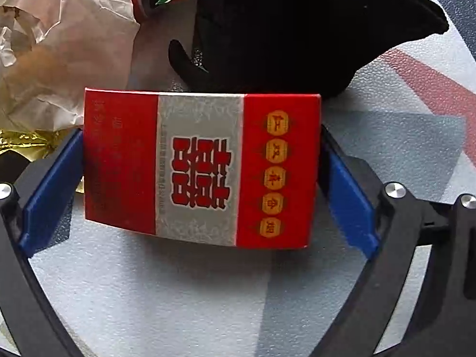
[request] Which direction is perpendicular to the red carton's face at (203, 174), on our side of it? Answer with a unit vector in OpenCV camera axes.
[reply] [-0.10, 0.25, -0.96]
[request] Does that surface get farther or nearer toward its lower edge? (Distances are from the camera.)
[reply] Farther
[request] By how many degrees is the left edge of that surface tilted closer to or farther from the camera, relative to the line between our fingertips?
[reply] Farther by 13 deg
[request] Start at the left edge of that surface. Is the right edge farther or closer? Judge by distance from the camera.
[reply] Closer
